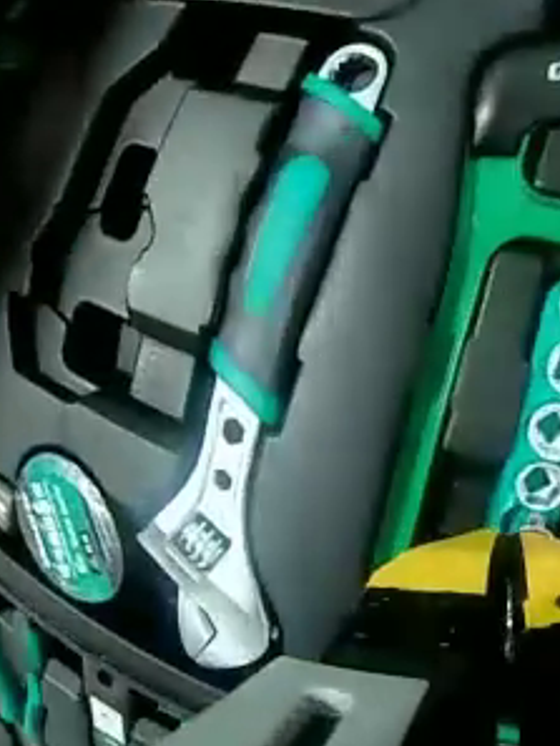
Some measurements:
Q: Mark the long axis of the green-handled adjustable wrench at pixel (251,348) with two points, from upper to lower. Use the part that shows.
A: (369,45) and (194,663)
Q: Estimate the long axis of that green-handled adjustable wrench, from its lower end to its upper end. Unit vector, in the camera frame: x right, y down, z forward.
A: x=0.29, y=-0.94, z=-0.16
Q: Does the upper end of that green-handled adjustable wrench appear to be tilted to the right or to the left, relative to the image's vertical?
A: right
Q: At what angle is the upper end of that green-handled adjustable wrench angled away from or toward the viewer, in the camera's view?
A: 11 deg toward
